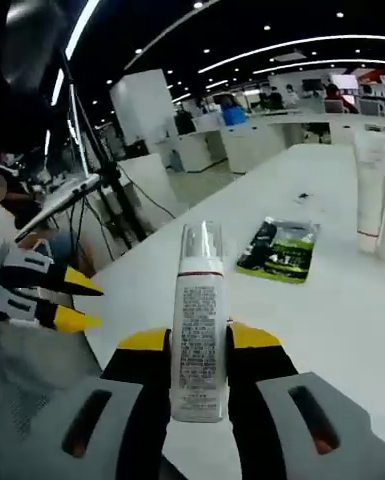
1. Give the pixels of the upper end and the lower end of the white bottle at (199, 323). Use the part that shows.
(201, 221) and (197, 422)
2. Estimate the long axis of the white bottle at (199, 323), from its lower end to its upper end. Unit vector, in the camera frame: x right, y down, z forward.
[0.03, -0.79, 0.62]
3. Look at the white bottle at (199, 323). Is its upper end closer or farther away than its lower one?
Farther away.
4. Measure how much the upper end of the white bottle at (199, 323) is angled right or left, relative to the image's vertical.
1° right.
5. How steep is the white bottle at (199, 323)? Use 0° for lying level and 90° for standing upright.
18°.
